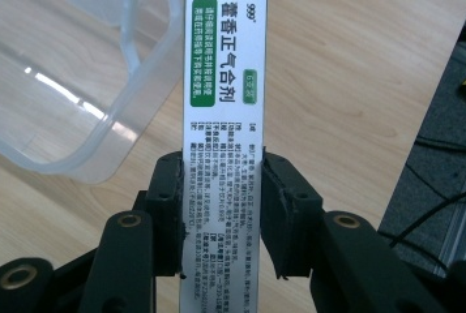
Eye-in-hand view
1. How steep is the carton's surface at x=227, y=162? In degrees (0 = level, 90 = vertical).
14°
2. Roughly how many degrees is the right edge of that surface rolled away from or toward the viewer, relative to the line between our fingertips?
toward the viewer by 1°
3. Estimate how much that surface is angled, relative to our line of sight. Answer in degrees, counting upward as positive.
-1
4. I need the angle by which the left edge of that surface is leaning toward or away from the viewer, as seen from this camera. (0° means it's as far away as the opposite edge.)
toward the viewer by 6°
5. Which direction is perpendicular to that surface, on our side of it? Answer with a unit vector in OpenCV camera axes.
(0.12, 0.00, -0.99)
